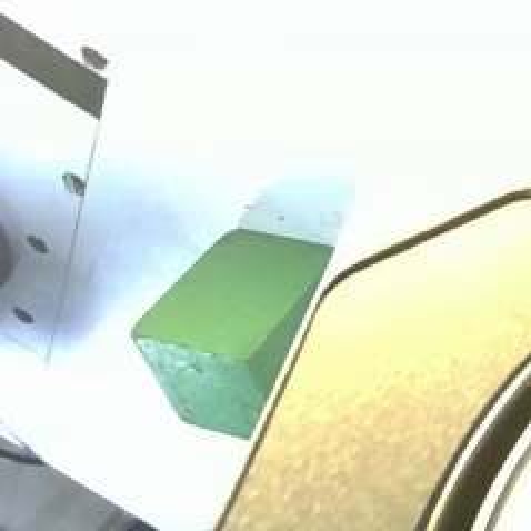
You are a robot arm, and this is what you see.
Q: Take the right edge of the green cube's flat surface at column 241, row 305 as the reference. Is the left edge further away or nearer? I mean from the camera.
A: further away
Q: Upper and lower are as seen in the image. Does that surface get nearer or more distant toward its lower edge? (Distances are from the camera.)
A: nearer
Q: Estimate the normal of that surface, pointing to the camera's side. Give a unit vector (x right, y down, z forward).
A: x=-0.34, y=-0.69, z=-0.64
